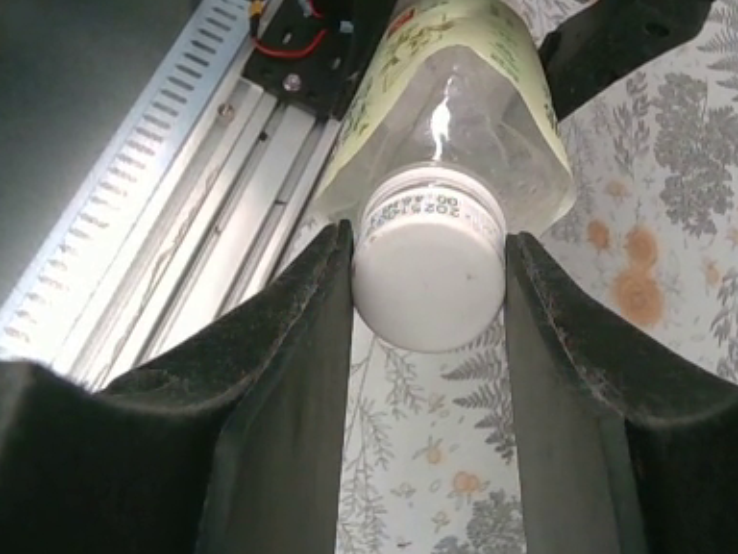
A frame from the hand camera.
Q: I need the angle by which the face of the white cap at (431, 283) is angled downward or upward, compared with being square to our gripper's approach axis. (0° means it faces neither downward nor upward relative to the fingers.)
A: up by 29°
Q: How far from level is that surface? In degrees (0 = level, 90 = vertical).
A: 49°
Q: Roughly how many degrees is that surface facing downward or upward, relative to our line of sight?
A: down by 31°
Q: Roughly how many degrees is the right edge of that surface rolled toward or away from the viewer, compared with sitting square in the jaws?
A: toward by 1°
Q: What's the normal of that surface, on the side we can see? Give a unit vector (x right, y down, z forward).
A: [-0.10, 0.50, -0.86]
